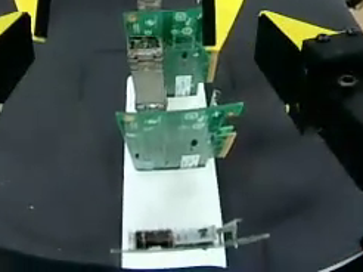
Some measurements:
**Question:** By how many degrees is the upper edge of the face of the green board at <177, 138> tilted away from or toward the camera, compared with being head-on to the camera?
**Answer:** 69° toward

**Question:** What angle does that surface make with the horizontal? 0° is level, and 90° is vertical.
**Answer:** 89°

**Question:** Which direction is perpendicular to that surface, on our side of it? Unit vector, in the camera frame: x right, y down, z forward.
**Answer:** (0.09, 0.93, -0.37)

